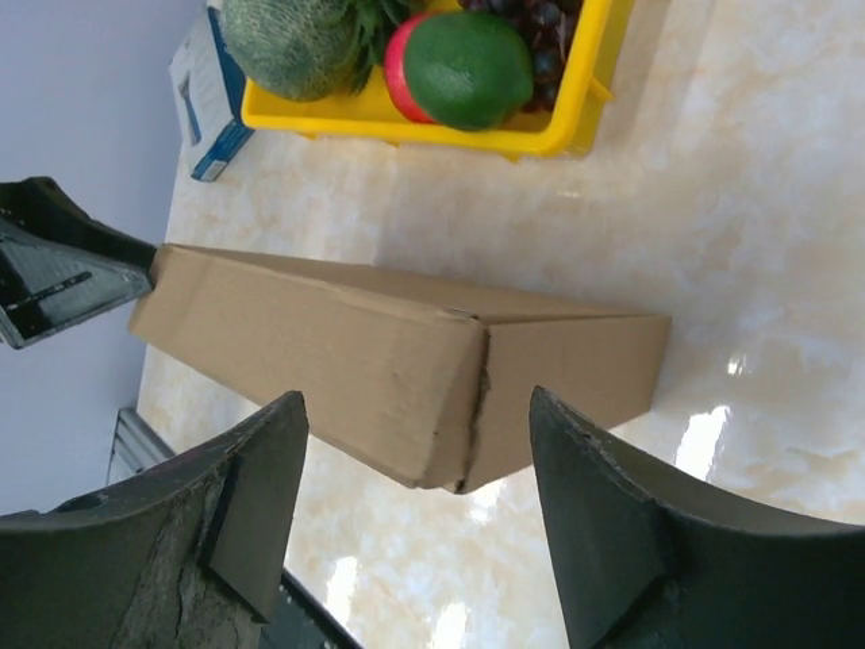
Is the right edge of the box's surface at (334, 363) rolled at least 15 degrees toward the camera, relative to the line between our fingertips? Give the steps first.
Normal (right, down, forward): (-0.60, -0.28, -0.75)
Line between the fingertips: (1.00, 0.01, 0.01)
Result: Yes.
